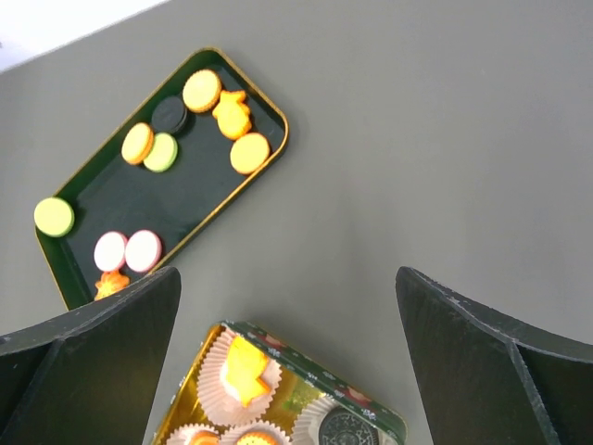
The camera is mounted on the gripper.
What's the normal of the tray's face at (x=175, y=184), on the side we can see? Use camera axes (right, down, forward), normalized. [-0.34, -0.23, -0.91]
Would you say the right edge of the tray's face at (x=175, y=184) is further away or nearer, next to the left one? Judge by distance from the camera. Nearer.
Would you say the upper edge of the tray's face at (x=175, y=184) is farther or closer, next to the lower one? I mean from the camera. Farther.
